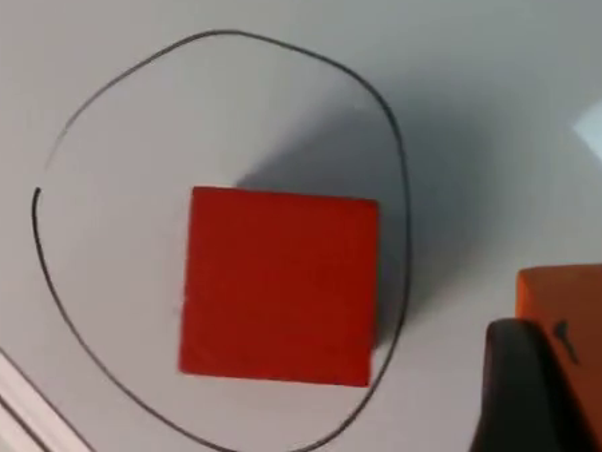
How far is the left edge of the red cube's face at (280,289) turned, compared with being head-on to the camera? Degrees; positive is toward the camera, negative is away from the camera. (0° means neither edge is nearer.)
-7
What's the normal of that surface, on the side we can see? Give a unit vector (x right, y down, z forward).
x=-0.09, y=0.01, z=-1.00
